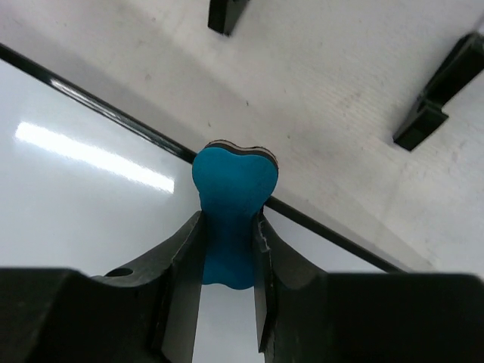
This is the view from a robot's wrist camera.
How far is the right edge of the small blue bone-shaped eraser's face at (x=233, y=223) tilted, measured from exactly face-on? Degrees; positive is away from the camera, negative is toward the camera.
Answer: -10
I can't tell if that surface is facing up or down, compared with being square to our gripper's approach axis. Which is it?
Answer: Up.
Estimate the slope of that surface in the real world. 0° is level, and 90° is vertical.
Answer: 14 degrees.
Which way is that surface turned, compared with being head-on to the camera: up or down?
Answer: Down.
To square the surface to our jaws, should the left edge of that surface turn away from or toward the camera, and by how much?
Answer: Turn it toward the camera by 7 degrees.
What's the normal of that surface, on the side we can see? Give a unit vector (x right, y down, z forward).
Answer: (-0.13, 0.37, -0.92)
